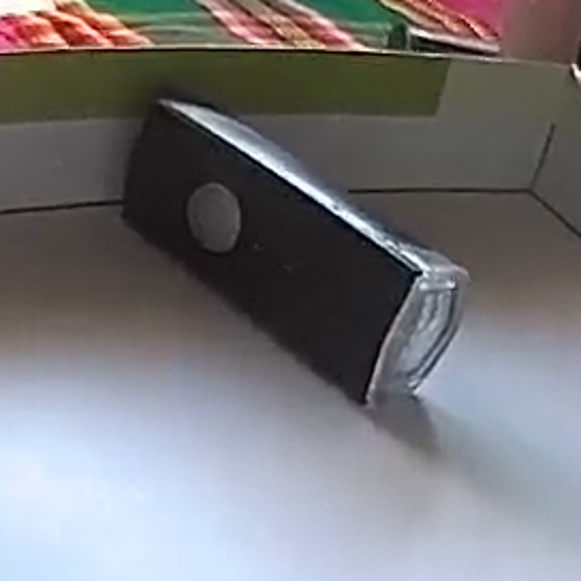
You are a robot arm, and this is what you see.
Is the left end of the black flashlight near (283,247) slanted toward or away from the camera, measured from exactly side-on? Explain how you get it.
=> Ends: left (130,128); right (431,373)
Axis, right to left (right, down, forward): x=-0.67, y=-0.57, z=0.46
Result: away
